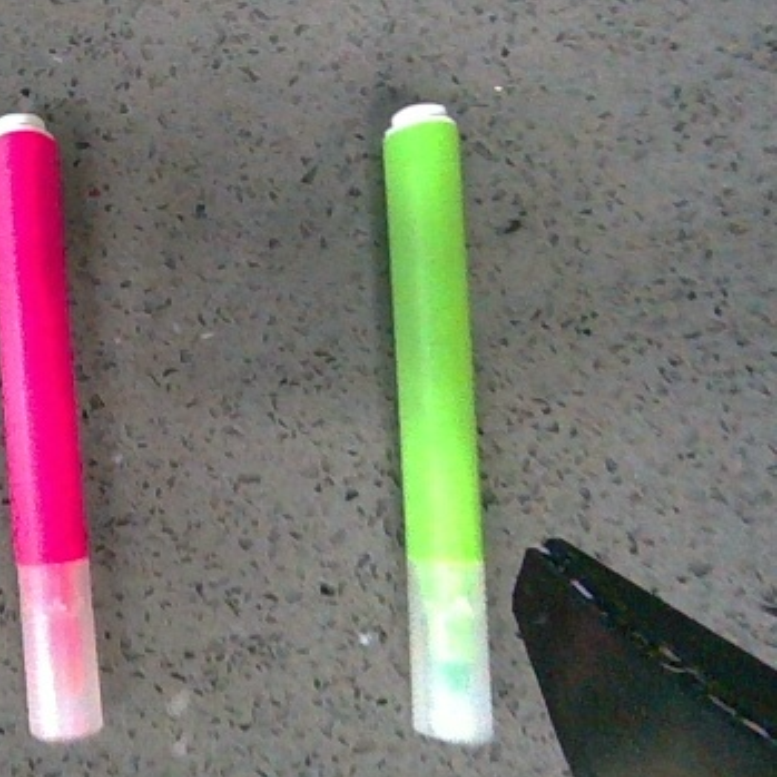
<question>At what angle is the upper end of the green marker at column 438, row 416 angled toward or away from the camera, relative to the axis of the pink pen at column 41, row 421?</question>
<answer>toward by 1°</answer>
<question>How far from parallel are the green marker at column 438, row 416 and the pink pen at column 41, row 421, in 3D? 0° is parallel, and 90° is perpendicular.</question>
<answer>4°</answer>
